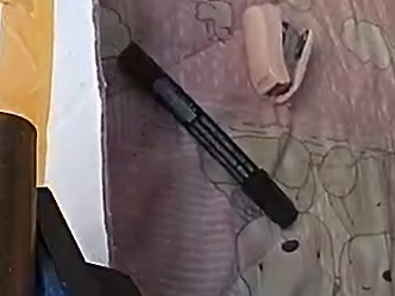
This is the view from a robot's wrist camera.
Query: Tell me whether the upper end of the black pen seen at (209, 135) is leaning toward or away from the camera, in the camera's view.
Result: toward
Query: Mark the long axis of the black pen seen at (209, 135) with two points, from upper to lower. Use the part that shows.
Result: (122, 48) and (294, 223)
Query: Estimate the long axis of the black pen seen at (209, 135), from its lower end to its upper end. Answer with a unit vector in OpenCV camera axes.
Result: (-0.70, -0.69, -0.16)
